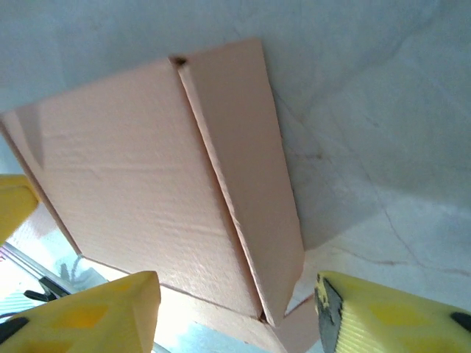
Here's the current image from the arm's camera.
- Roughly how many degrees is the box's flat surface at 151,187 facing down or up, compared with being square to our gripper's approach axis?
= 8° down
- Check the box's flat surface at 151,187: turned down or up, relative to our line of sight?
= down
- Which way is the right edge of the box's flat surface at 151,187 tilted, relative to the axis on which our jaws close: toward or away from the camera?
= toward the camera
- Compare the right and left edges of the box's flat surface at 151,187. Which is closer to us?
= the right edge
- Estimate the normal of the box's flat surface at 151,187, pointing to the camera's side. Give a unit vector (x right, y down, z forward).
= (-0.51, 0.48, -0.71)
